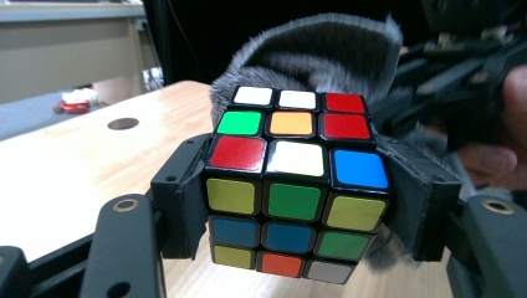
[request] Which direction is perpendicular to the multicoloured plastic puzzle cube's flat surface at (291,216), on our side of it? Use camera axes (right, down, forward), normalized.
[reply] [-0.14, 0.54, -0.83]
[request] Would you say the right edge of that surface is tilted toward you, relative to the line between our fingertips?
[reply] yes
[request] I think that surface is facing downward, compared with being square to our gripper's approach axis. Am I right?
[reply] yes
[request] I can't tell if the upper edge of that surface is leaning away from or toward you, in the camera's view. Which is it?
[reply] toward
